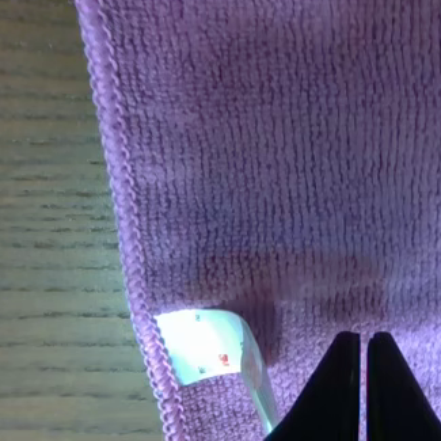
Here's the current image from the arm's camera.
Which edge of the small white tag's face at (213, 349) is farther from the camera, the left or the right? left
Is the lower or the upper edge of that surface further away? lower
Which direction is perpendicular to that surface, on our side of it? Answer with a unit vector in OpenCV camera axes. [-0.29, 0.26, -0.92]
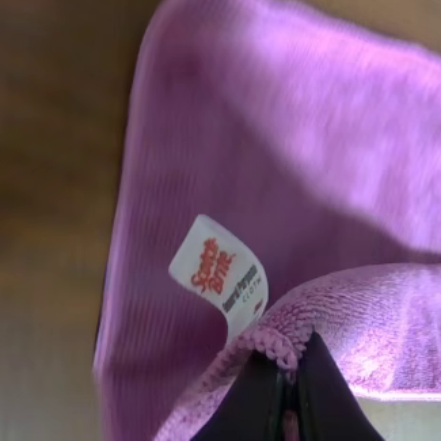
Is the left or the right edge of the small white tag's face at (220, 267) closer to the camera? left
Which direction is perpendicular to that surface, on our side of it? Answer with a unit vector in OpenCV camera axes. [0.39, 0.00, -0.92]
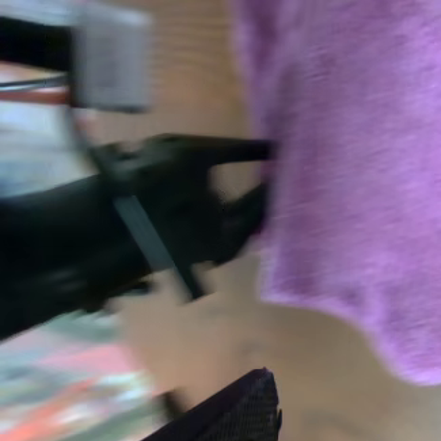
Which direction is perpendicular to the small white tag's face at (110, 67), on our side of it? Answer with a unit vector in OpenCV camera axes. [0.22, 0.19, -0.96]
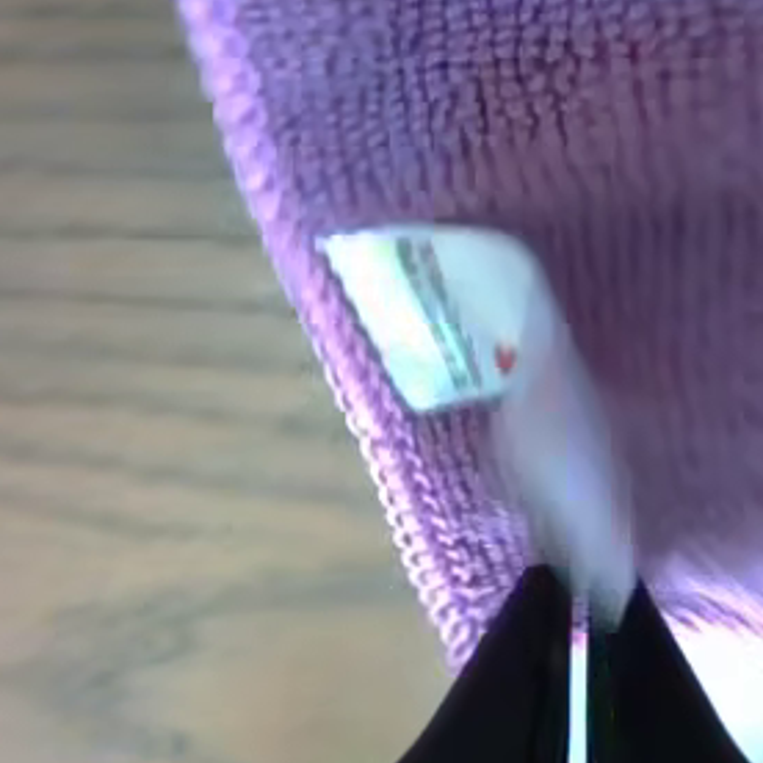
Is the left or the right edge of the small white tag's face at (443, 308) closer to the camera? right
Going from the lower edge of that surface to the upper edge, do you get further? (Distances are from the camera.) no
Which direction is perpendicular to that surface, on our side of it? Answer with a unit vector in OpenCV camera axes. [-0.33, 0.60, -0.73]
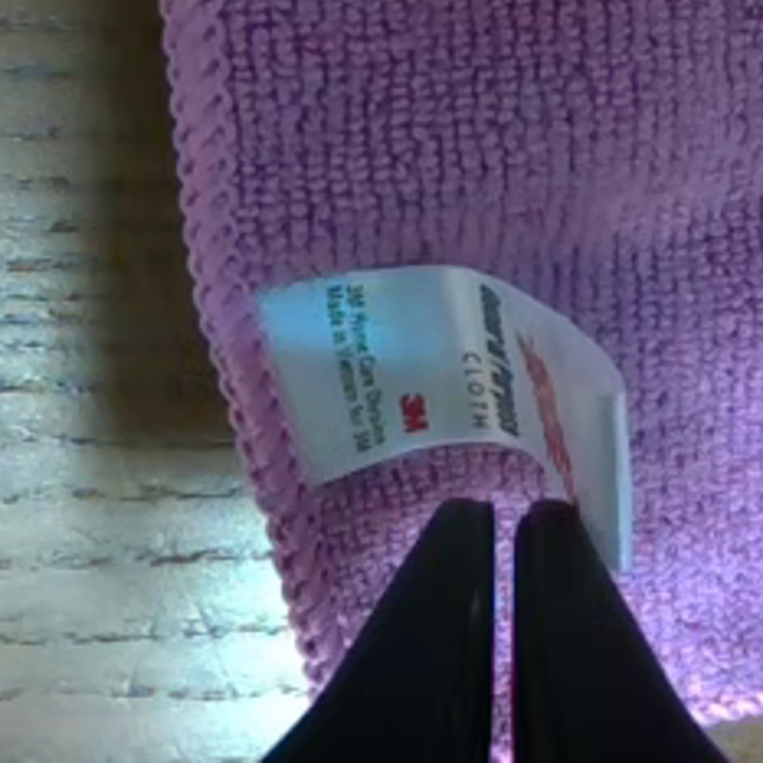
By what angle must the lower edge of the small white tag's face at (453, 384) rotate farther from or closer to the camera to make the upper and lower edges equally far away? turn it 19 degrees closer to the camera
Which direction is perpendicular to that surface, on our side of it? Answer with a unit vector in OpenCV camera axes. [0.03, 0.33, -0.94]
